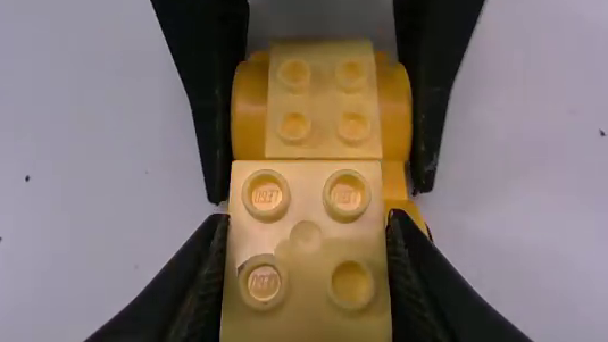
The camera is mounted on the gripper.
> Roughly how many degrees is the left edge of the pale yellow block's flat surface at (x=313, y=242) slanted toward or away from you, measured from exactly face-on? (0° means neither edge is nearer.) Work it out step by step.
Normal (right, down, forward): [0.02, -0.30, -0.95]
Result: toward by 2°
